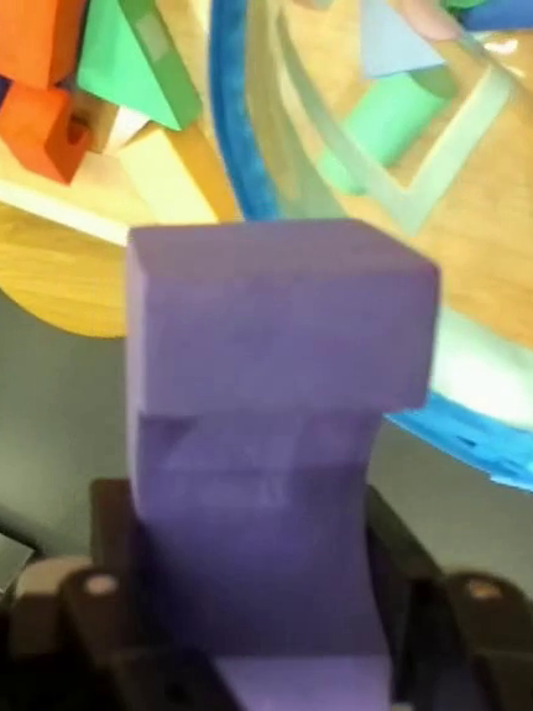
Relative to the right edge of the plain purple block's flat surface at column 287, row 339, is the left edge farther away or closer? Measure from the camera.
closer
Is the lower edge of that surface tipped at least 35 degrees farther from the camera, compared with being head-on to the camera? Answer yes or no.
no
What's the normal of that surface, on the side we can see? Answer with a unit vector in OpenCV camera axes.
x=0.29, y=0.26, z=-0.92
